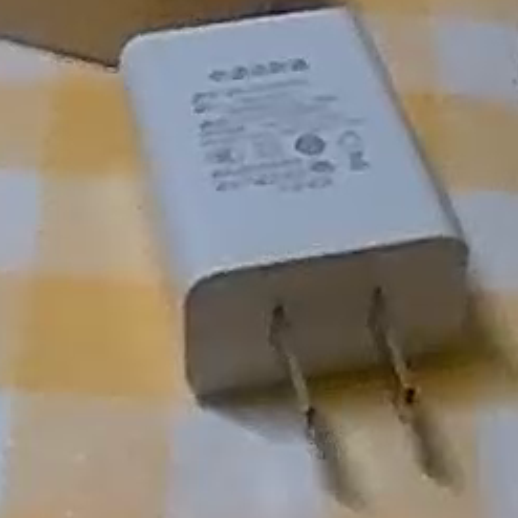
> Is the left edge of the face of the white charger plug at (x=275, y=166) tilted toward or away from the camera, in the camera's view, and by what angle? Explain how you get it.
Normal (right, down, forward): x=0.01, y=-0.68, z=-0.74
Result: 1° toward.
